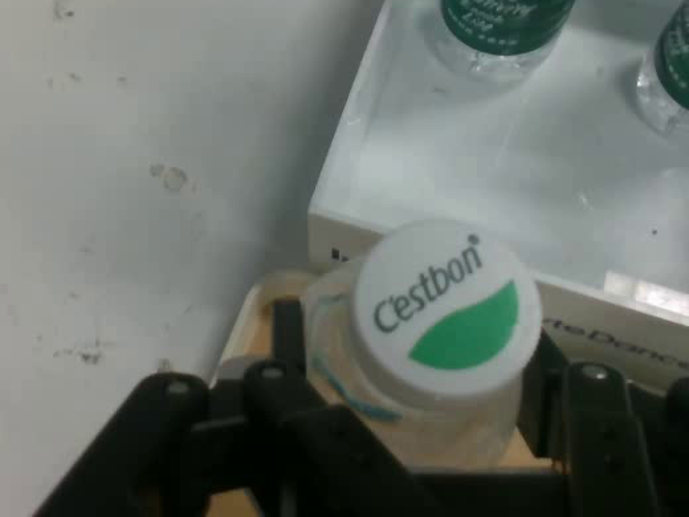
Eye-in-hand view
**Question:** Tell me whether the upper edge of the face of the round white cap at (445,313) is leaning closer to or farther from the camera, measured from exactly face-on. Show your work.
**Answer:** Normal (right, down, forward): (0.07, -0.44, -0.89)
Result: Farther from the camera

